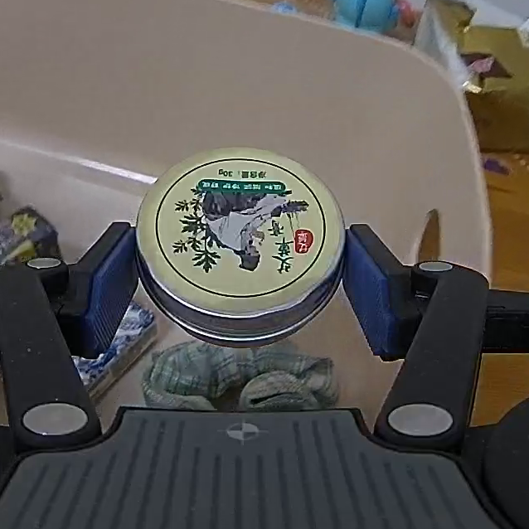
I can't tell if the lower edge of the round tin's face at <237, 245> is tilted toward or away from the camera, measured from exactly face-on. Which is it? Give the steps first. Normal (right, down, forward): (0.01, -0.50, -0.87)
Result: Toward
